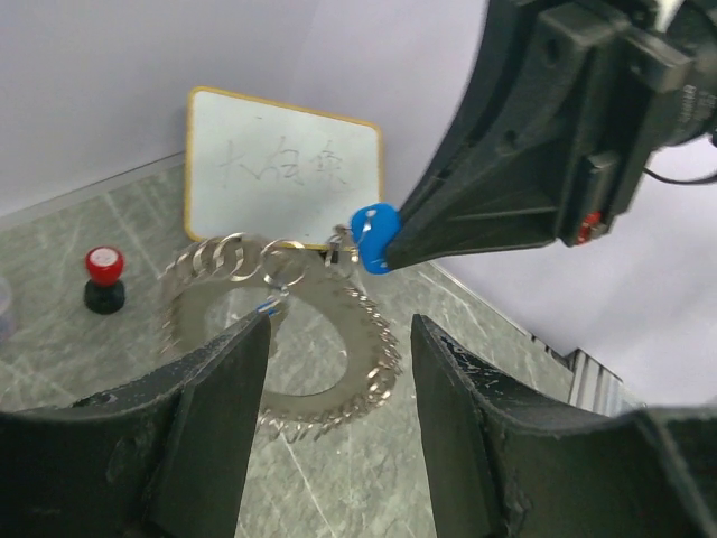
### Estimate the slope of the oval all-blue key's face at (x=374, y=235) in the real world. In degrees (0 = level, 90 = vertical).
79 degrees

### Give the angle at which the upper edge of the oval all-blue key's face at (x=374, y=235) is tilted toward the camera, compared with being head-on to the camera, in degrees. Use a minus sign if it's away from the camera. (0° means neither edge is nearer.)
38

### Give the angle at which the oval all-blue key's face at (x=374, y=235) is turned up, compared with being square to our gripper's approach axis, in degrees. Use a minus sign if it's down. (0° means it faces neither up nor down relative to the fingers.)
7

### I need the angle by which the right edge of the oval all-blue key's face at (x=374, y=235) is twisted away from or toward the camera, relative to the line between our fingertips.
away by 18 degrees

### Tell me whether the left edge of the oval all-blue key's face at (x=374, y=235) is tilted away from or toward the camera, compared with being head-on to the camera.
toward

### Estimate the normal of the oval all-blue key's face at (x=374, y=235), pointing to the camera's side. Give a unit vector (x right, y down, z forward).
[0.30, 0.64, -0.71]

